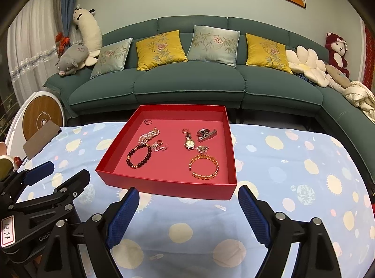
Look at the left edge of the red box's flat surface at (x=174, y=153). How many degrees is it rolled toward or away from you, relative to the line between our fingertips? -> 3° away
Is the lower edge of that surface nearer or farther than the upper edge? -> Nearer
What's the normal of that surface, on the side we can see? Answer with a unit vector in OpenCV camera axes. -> x=-0.04, y=-0.76, z=-0.65
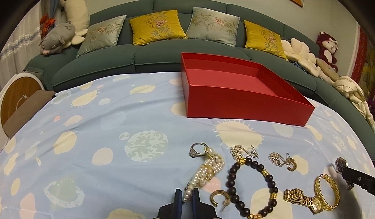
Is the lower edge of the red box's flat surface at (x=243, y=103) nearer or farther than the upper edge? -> Farther
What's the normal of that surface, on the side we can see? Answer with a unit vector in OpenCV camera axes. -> x=0.08, y=0.52, z=-0.85
